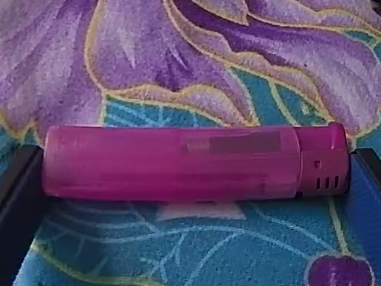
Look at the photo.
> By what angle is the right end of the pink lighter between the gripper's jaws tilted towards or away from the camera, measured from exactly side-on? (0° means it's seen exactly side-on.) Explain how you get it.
Ends: right (348, 158); left (42, 163)
Axis, left to right (right, down, forward): x=1.00, y=-0.01, z=0.06
Result: 4° away.
